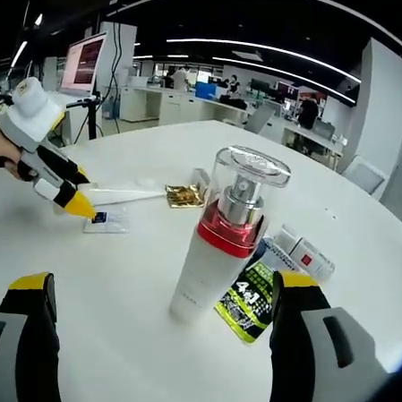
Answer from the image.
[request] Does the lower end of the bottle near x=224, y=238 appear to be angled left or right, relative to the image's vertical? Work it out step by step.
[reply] Ends: lower x=180, y=319; upper x=257, y=151
Result: left
